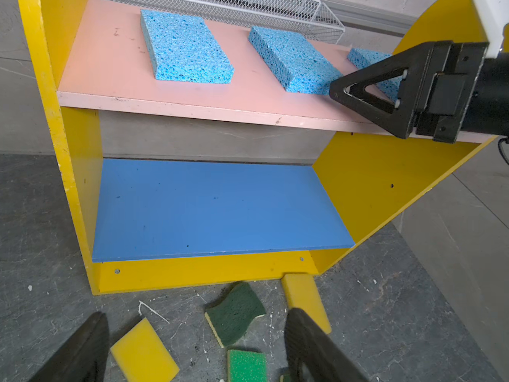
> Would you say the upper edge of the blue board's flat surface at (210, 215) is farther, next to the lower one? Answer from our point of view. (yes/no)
Yes
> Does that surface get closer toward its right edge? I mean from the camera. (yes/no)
No
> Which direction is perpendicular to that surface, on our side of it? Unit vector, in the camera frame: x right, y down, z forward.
x=0.35, y=-0.63, z=-0.69
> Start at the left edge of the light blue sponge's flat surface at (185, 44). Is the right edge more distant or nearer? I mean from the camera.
More distant
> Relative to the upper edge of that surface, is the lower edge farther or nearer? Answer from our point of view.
Nearer
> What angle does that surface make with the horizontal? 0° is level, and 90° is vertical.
0°
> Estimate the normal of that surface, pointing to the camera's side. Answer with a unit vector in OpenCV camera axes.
x=0.36, y=-0.63, z=-0.69
